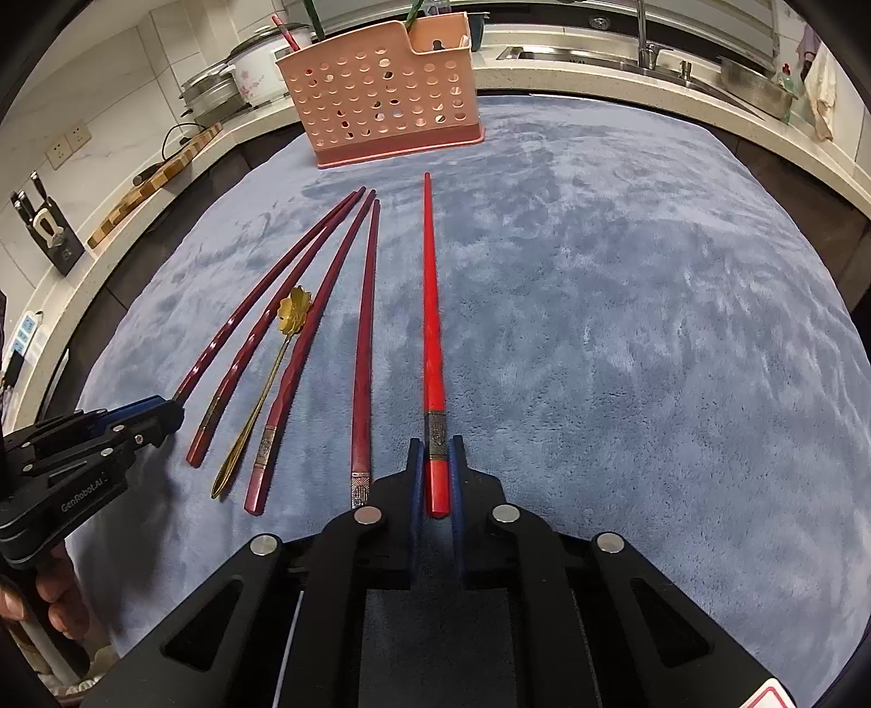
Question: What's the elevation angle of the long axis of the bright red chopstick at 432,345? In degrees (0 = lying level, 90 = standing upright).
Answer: 1°.

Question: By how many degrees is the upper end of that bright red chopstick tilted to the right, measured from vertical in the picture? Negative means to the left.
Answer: -2

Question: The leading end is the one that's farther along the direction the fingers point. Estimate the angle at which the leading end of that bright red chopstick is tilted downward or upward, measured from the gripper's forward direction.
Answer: 41° up.

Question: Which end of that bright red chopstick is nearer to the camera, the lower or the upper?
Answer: Lower.

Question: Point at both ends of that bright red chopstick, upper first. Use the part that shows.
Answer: 426,172 and 438,518

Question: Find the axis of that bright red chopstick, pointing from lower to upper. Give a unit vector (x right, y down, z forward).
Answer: (-0.03, -0.81, 0.59)

